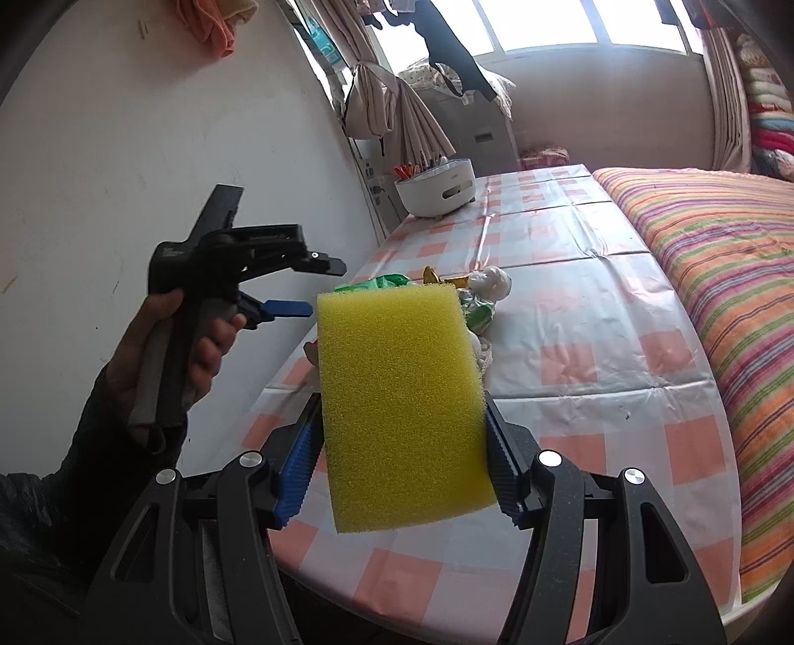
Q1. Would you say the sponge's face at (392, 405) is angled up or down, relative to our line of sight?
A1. up

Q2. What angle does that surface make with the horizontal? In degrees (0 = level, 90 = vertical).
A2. 35 deg

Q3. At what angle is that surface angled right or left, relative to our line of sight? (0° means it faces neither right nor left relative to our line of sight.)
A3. 1 deg right

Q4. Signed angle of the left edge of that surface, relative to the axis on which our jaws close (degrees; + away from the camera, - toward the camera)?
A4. -2

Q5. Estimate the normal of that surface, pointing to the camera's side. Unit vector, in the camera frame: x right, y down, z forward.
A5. [0.04, -0.47, -0.88]

